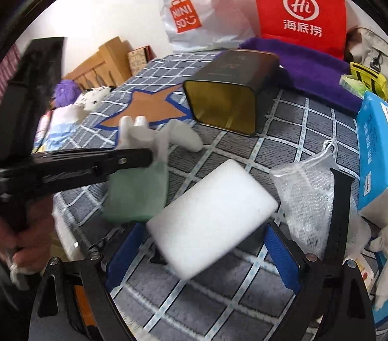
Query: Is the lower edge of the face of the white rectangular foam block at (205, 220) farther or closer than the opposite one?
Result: closer
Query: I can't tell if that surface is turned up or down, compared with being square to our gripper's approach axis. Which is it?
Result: up
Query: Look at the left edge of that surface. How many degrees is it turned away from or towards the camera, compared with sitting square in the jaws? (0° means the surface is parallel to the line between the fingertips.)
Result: 11 degrees away from the camera
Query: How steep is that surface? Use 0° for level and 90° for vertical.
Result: 4 degrees
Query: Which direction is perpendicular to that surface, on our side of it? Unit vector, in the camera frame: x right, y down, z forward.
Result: (-0.24, -0.45, -0.86)
